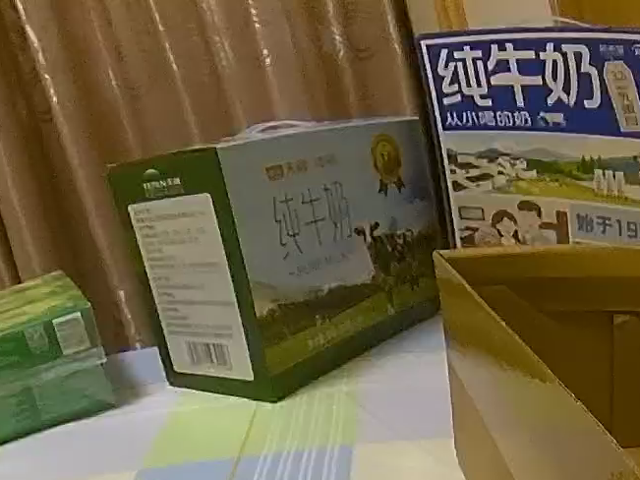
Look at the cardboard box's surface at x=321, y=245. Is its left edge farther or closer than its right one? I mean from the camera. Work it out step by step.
Normal (right, down, forward): [0.78, -0.03, -0.62]
Result: closer
